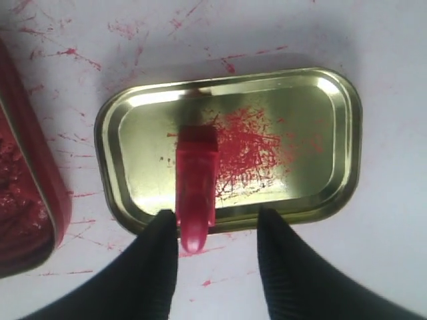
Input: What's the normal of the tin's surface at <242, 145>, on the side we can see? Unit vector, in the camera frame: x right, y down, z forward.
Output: x=0.06, y=0.34, z=-0.94
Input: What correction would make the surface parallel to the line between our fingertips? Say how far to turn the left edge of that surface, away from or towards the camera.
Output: Turn it 3° away from the camera
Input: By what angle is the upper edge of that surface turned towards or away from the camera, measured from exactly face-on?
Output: 17° towards
